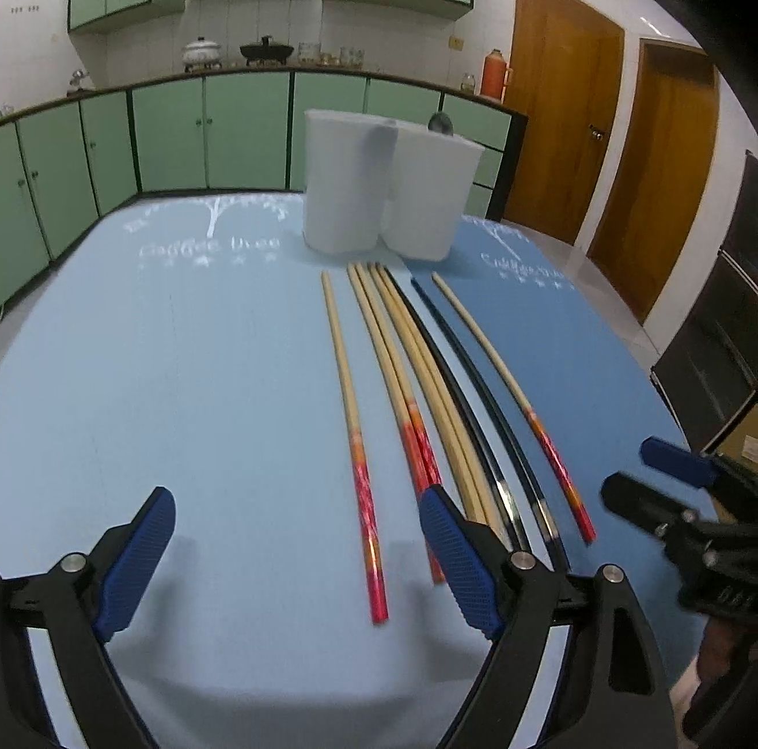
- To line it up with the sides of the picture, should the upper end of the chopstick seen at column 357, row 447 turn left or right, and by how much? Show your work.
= Ends: upper column 324, row 271; lower column 380, row 623
Result: turn it 9 degrees right
